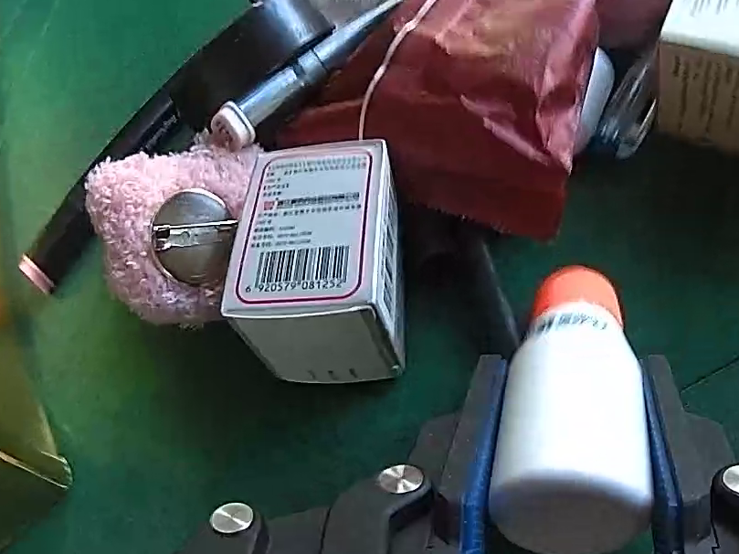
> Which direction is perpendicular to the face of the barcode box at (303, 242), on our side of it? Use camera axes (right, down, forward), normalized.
x=-0.21, y=-0.52, z=-0.83
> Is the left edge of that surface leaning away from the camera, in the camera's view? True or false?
true
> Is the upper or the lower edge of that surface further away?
upper
